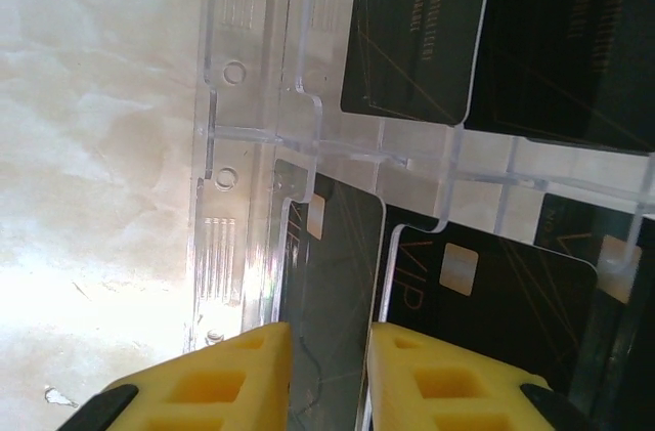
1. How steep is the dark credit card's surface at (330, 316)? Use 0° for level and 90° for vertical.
60 deg
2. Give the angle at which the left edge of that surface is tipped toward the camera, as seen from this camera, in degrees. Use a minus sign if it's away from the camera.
-45
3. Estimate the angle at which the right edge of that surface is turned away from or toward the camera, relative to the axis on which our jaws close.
toward by 44 deg
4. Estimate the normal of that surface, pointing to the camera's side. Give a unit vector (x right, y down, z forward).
[-0.69, 0.04, -0.72]
